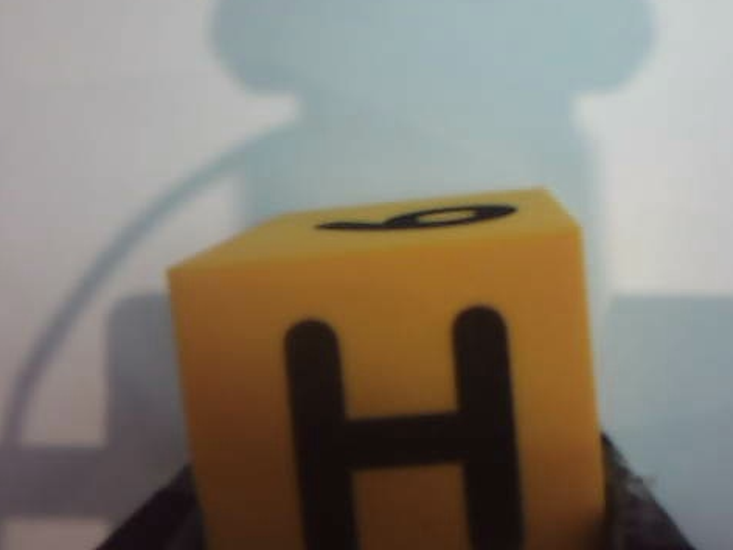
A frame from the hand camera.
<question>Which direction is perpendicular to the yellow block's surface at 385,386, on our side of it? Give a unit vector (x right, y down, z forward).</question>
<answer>x=-0.20, y=0.24, z=-0.95</answer>
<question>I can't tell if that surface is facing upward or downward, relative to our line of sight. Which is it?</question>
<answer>downward</answer>
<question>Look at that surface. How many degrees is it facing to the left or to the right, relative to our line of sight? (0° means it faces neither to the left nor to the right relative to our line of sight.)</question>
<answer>10 deg to the left</answer>
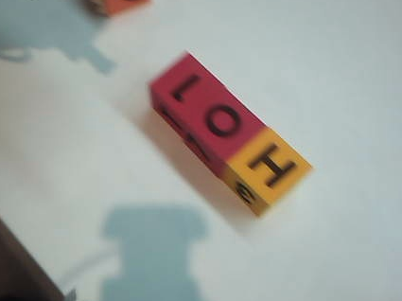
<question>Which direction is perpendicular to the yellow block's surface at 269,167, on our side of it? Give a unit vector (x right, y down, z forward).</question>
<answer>x=0.05, y=-0.29, z=-0.95</answer>
